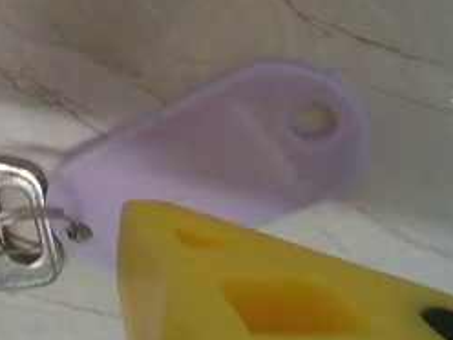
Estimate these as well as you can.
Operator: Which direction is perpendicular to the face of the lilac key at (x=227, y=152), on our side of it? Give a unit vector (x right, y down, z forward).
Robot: x=-0.02, y=0.56, z=-0.83
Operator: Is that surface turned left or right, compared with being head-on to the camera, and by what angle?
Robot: left by 1 degree
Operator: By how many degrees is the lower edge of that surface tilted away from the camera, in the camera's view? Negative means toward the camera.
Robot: 33
